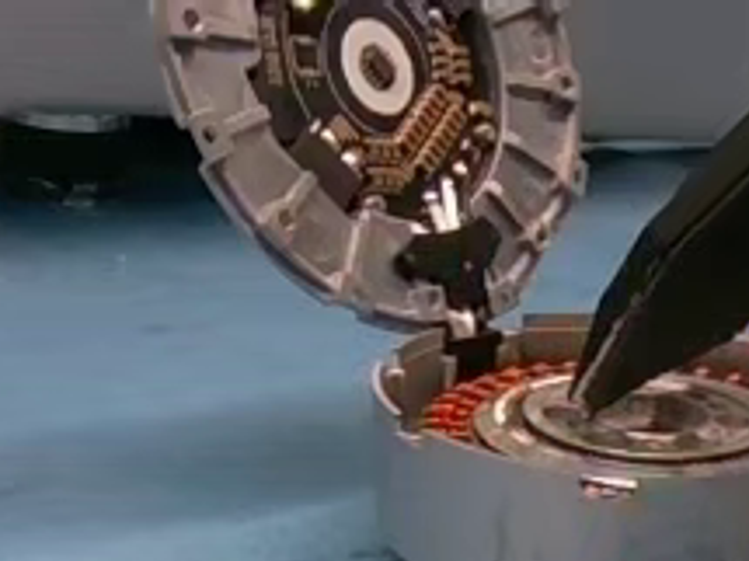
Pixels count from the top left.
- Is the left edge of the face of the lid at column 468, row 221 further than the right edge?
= no
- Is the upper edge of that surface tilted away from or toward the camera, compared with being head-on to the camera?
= away
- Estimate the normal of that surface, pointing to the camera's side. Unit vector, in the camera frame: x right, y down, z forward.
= [0.32, -0.39, -0.87]
